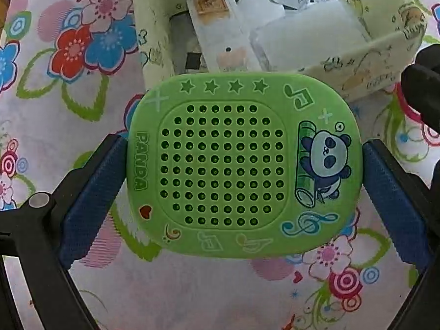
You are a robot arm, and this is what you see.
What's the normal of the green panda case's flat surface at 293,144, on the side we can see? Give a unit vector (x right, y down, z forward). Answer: [-0.09, 0.00, -1.00]
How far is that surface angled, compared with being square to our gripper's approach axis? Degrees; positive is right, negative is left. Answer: -2
